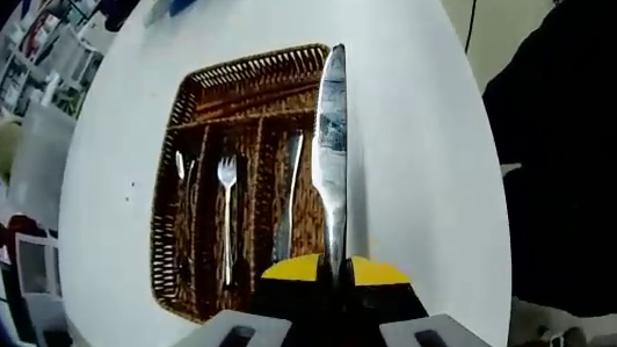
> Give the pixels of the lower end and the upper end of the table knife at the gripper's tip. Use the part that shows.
(334, 287) and (332, 44)
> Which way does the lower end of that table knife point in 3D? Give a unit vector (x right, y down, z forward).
[-0.02, 0.97, -0.25]
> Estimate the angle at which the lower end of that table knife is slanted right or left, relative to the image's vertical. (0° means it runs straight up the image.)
right by 1 deg
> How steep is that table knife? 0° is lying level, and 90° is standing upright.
0 deg
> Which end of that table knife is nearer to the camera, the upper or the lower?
the lower end
